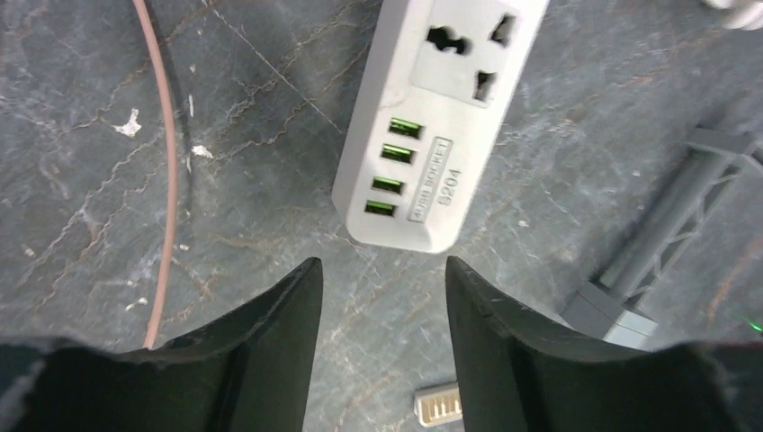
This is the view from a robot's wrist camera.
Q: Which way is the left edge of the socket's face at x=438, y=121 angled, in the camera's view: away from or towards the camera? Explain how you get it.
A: Normal (right, down, forward): (0.26, 0.39, -0.88)
Result: Towards.
